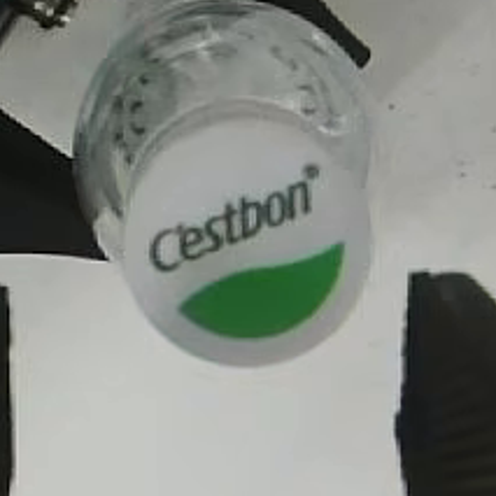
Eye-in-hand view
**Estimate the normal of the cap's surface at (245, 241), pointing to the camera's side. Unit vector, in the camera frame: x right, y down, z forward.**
[0.04, 0.18, -0.98]

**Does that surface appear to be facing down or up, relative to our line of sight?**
down

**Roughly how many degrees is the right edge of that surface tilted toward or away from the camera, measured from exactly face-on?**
2 degrees away from the camera

